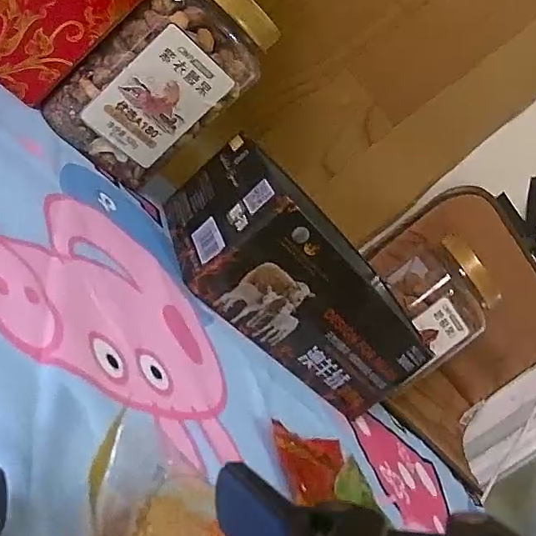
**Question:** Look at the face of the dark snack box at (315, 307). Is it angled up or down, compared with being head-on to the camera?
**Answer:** Down

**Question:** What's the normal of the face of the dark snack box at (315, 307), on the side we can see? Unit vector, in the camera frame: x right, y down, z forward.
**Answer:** [0.27, 0.53, -0.80]

